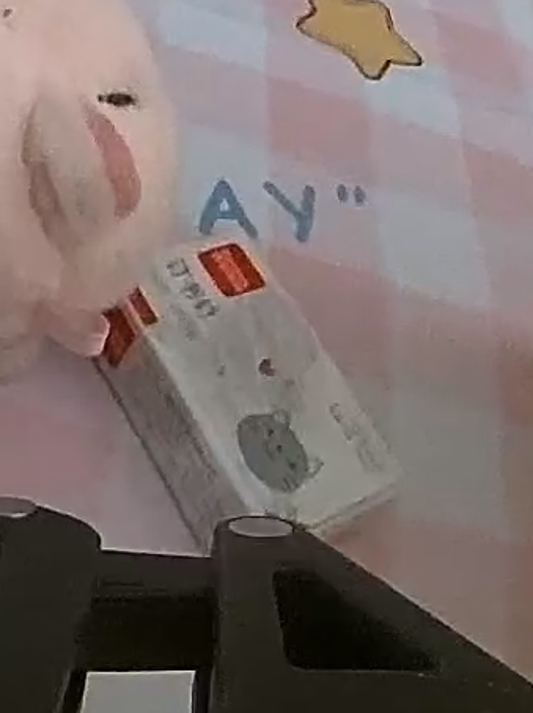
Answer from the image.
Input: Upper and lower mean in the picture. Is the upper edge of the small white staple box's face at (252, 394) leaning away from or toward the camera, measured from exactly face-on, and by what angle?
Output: away by 36 deg
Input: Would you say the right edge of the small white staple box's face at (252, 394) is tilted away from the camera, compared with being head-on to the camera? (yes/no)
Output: yes
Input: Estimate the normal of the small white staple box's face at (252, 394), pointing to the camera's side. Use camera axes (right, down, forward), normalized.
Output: [0.40, -0.56, -0.72]
